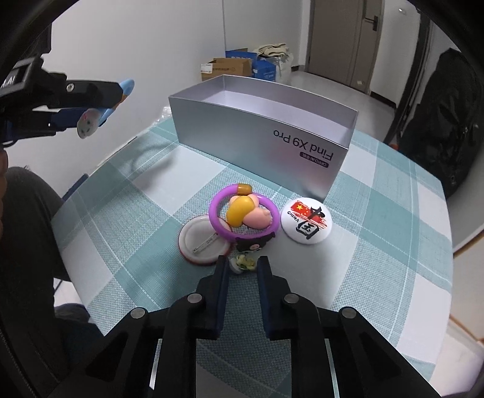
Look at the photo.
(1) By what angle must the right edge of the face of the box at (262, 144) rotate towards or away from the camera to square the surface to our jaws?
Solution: Turn it 33° away from the camera
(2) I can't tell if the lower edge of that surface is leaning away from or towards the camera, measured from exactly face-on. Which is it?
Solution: Away
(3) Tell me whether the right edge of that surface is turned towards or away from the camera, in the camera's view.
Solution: Towards
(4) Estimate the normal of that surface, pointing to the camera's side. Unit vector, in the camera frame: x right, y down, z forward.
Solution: [-0.56, 0.65, -0.52]
